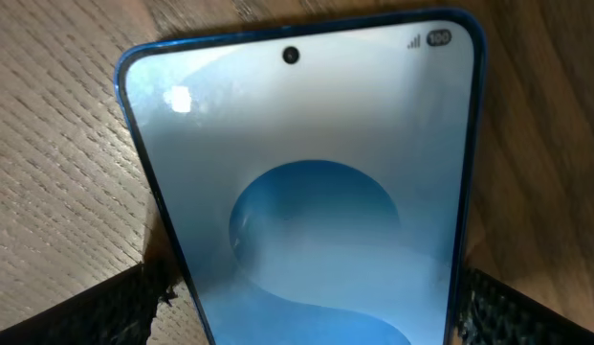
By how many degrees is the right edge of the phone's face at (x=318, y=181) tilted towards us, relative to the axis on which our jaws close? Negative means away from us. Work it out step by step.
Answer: Normal (right, down, forward): x=-0.04, y=0.39, z=-0.92
Line between the fingertips: x=1.00, y=0.01, z=-0.04
Result: 0
